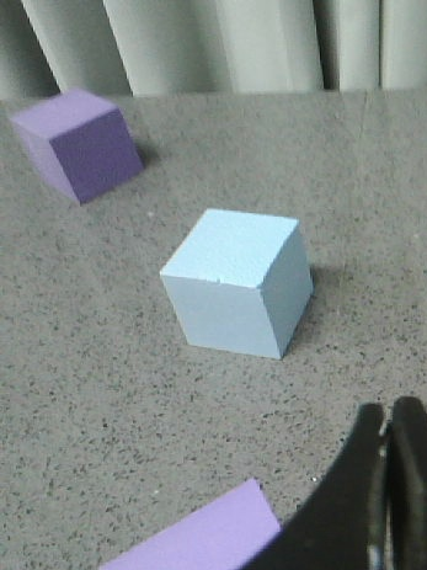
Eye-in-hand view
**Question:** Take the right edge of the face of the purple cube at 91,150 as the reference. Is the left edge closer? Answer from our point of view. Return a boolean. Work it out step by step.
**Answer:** Normal (right, down, forward): (0.64, 0.39, -0.66)
Result: True

